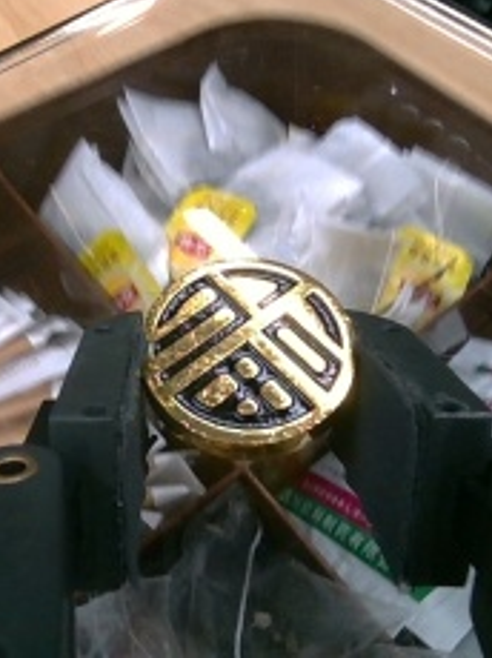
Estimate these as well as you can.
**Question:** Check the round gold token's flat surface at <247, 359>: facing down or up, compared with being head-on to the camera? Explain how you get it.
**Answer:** Normal (right, down, forward): x=-0.05, y=-0.48, z=-0.87
Result: Up

